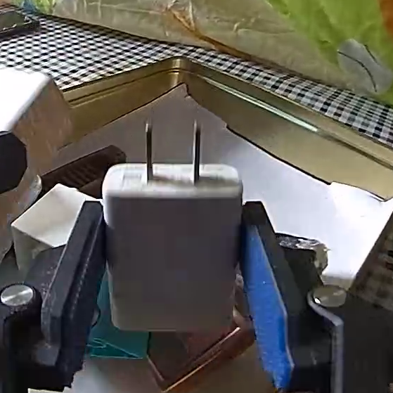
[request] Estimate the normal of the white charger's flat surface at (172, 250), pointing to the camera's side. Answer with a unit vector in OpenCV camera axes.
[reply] (0.07, 0.23, -0.97)
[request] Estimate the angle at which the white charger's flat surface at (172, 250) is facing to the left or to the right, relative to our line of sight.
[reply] 1° to the right
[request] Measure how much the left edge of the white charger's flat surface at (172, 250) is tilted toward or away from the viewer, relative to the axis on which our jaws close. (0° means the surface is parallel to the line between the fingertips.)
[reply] 0°
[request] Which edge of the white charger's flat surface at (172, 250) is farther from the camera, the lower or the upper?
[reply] The lower edge
